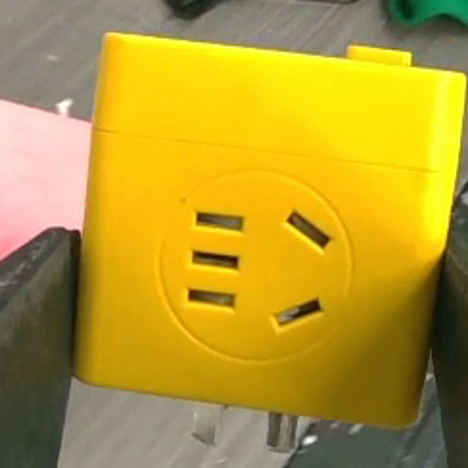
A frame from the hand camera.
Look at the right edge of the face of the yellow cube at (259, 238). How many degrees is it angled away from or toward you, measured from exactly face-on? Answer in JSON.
{"direction": "toward", "degrees": 4}
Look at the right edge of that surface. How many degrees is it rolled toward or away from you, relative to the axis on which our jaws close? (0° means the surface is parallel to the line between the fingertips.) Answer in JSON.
{"direction": "toward", "degrees": 4}
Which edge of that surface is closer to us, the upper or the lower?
The upper edge.
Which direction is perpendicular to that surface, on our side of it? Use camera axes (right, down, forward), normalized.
[-0.10, 0.20, -0.98]
